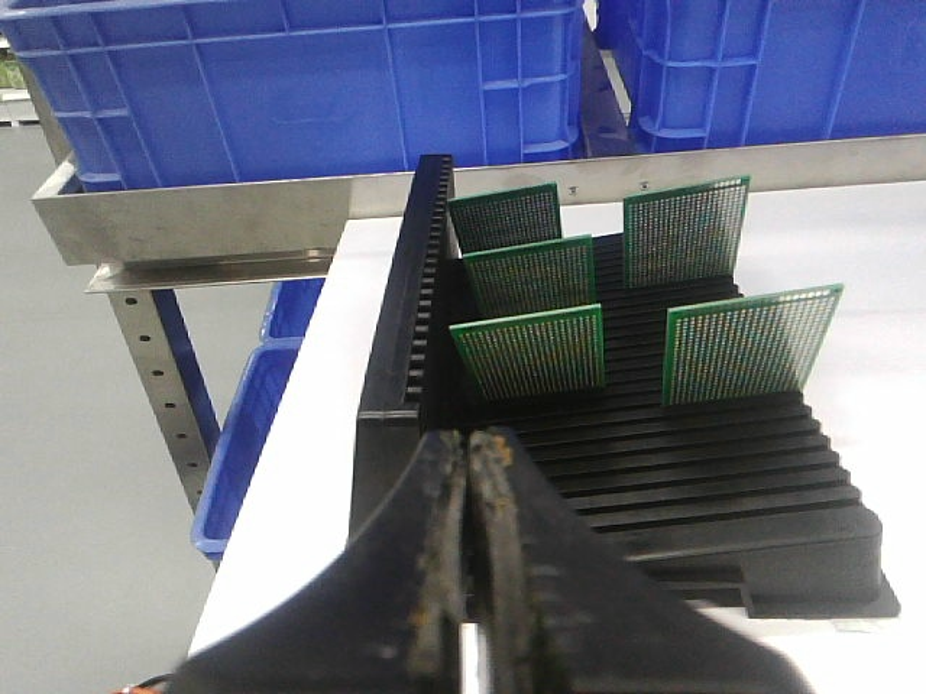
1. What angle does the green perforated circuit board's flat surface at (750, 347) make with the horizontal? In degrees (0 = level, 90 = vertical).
69 deg
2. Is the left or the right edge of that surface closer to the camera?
the left edge
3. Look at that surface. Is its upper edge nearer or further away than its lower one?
nearer
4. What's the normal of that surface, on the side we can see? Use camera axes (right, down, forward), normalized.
x=0.09, y=0.83, z=-0.56
